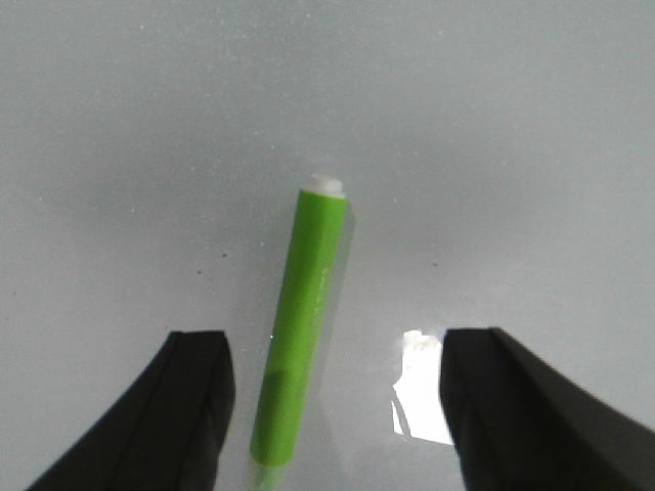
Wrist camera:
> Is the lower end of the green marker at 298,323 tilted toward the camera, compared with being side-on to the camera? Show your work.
Ends: lower 263,489; upper 329,177
Axis, upper to lower (right, down, forward): x=-0.21, y=0.96, z=0.17
Result: no
